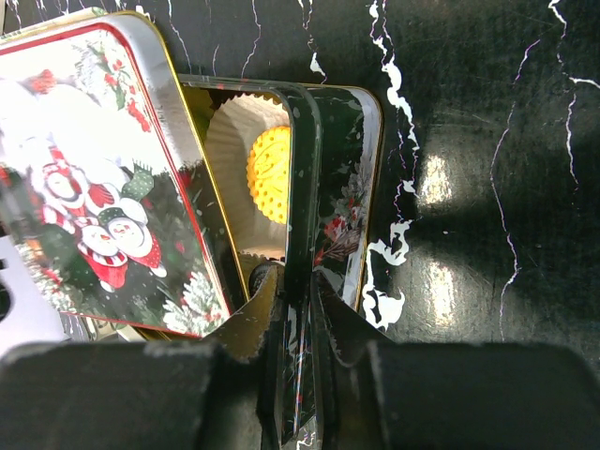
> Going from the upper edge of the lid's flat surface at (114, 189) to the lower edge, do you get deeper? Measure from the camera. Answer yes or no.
yes
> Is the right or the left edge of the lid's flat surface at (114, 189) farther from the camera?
the left edge
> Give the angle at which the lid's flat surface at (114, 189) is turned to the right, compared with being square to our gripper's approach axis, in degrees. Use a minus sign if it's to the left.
-27
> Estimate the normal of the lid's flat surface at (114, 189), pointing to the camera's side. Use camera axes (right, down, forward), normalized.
x=-0.43, y=0.45, z=-0.78
